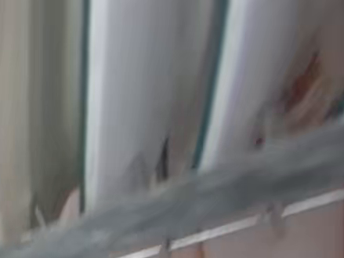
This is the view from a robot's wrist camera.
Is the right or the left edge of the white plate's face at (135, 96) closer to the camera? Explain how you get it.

Normal (right, down, forward): (0.53, 0.32, -0.79)
Result: The left edge.

